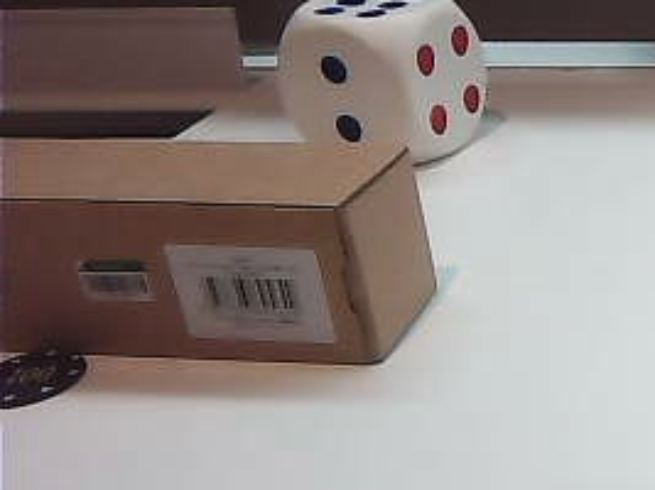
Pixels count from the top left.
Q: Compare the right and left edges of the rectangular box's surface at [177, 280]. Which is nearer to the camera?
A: the right edge
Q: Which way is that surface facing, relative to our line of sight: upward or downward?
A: downward
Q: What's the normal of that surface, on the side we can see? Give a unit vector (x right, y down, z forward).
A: [-0.44, 0.40, -0.80]
